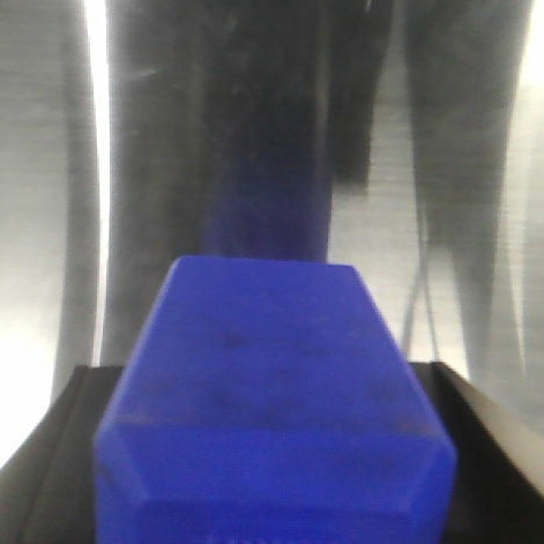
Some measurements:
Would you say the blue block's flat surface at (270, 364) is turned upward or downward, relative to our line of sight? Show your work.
Normal (right, down, forward): [0.07, -0.91, -0.40]
Result: up
